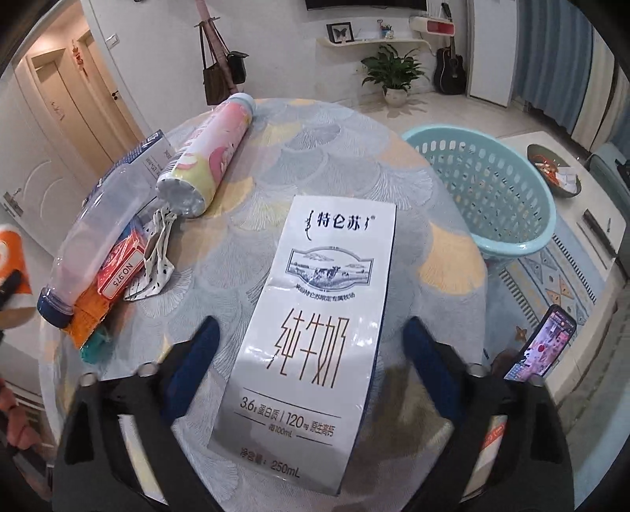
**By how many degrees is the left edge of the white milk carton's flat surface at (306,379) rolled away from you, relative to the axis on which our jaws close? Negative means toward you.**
7

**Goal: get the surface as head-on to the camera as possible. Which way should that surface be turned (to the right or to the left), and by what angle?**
Turn it right by 8°.

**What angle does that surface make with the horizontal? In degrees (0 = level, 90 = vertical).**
5°.

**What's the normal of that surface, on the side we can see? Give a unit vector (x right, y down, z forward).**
[-0.11, -0.53, -0.84]

